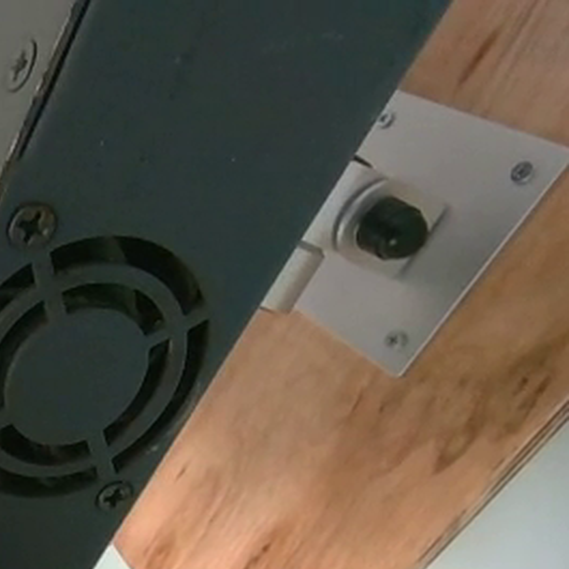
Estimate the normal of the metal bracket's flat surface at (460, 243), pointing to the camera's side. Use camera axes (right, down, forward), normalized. x=-0.60, y=-0.27, z=-0.75
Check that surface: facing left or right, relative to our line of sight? Left.
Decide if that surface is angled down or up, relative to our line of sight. Up.
